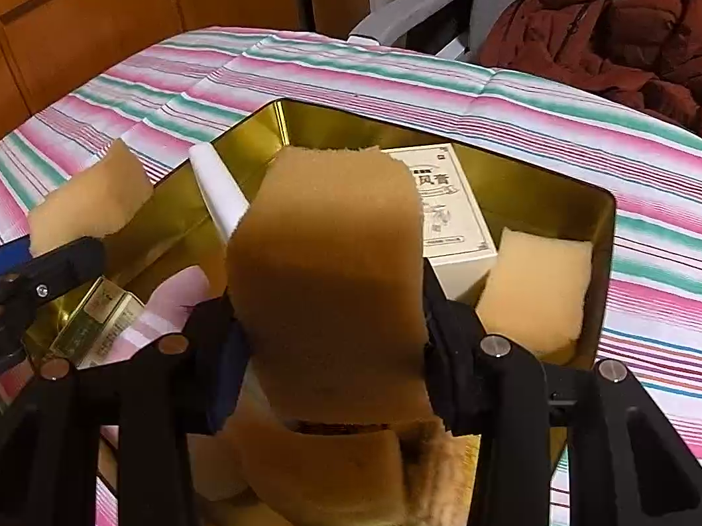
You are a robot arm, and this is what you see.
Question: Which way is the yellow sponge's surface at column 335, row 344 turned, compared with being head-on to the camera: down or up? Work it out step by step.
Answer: Normal (right, down, forward): (-0.13, 0.66, -0.74)
Result: Down.

